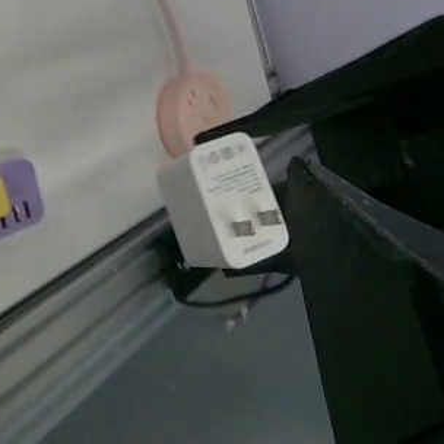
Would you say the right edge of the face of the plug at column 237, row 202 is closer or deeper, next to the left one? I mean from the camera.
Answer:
deeper
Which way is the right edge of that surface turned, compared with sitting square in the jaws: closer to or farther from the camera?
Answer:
farther from the camera
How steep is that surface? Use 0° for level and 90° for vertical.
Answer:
34°
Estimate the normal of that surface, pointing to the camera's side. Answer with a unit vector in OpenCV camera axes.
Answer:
[0.37, 0.02, -0.93]
